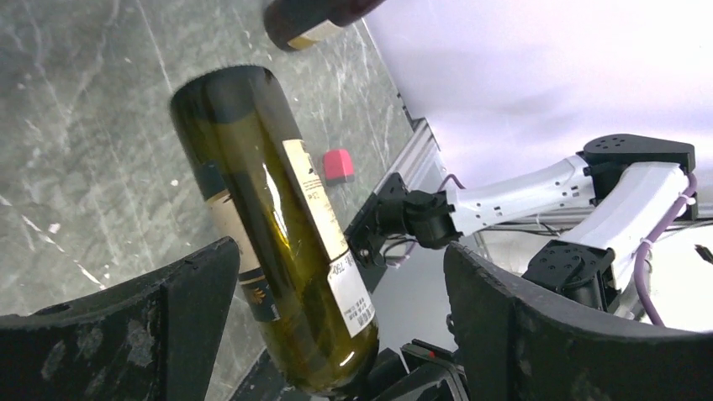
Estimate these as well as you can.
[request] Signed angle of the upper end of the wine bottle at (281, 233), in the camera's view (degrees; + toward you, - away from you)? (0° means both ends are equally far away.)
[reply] 3
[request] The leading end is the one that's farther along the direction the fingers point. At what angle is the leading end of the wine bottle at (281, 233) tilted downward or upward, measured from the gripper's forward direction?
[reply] Up by 41°.
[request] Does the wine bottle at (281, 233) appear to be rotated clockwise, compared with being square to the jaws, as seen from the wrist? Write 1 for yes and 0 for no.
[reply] 0
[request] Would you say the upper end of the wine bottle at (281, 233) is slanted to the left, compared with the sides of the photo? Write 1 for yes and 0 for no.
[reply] 1
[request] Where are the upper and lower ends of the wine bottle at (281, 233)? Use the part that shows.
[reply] (217, 69) and (348, 397)
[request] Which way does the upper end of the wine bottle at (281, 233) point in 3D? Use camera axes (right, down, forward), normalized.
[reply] [-0.36, -0.93, -0.03]
